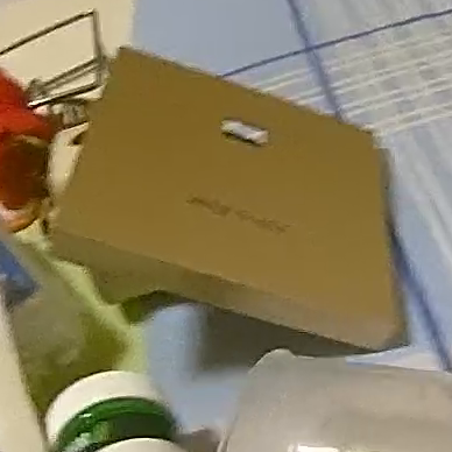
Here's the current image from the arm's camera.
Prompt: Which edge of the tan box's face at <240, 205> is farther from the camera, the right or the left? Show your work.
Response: Normal (right, down, forward): [0.27, -0.70, -0.66]
Result: the right edge

